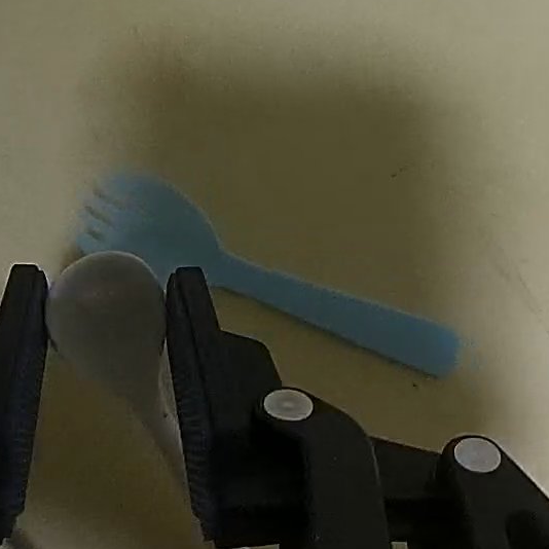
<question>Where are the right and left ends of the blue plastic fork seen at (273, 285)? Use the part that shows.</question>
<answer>(456, 367) and (90, 197)</answer>
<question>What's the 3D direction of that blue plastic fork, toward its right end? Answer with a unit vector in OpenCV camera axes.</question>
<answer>[0.90, 0.43, 0.12]</answer>
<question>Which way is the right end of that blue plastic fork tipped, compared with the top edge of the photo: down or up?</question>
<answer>Down</answer>
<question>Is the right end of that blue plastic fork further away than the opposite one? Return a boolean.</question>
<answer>True</answer>
